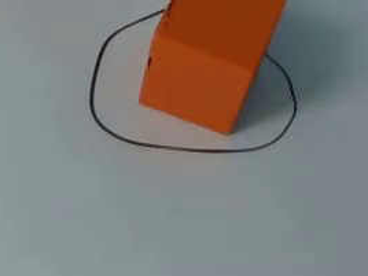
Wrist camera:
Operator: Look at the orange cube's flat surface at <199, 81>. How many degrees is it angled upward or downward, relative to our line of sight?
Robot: 46° downward
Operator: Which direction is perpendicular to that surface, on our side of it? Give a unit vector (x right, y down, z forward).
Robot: x=-0.28, y=0.74, z=-0.62
